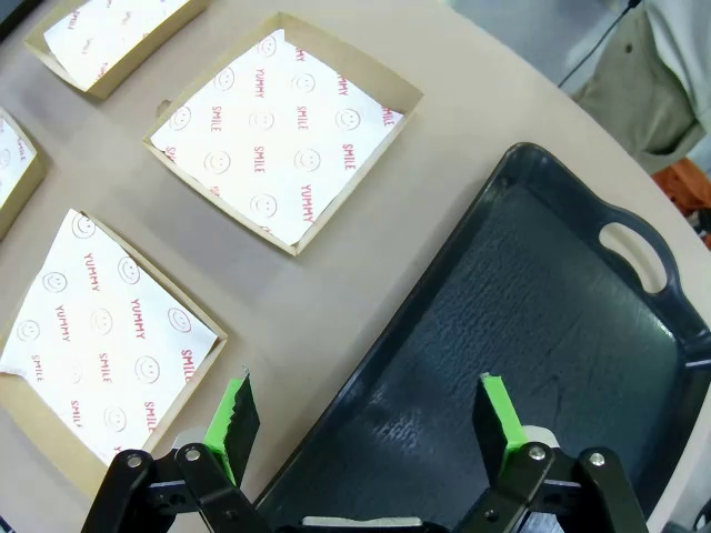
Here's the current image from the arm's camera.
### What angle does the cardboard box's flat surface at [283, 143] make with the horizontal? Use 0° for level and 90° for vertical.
1 degree

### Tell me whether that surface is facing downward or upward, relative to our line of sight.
up

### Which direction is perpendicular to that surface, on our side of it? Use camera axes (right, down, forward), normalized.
x=0.13, y=-0.18, z=-0.97

